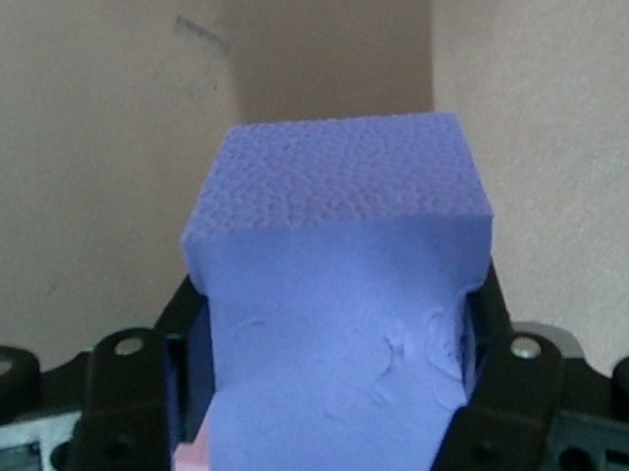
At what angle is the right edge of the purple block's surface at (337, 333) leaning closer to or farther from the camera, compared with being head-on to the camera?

2° closer to the camera

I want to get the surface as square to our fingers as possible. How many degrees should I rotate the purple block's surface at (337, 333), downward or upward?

turn it 7° upward

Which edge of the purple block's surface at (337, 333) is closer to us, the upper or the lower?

the upper edge

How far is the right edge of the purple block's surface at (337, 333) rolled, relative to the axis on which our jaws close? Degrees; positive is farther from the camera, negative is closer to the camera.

2

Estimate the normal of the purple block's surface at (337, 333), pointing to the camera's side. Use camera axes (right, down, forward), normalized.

[-0.07, 0.45, -0.89]

